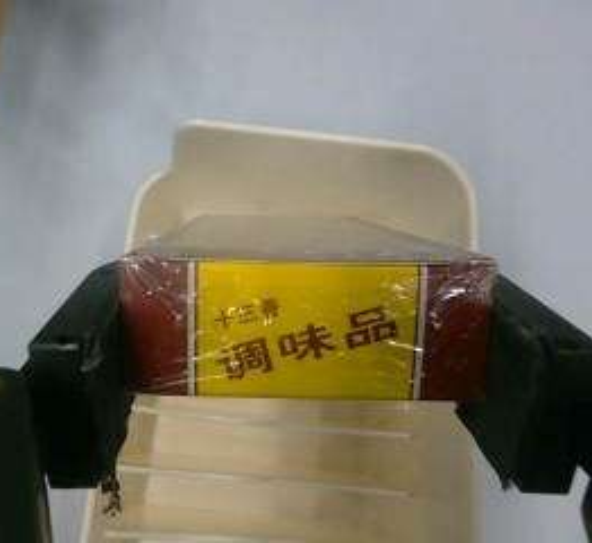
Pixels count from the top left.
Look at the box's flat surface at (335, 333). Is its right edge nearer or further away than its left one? Further away
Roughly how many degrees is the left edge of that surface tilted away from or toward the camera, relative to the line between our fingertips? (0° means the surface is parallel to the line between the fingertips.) 1 deg away from the camera
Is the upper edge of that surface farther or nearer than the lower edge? Nearer
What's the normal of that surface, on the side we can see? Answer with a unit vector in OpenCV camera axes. (0.10, 0.23, -0.97)
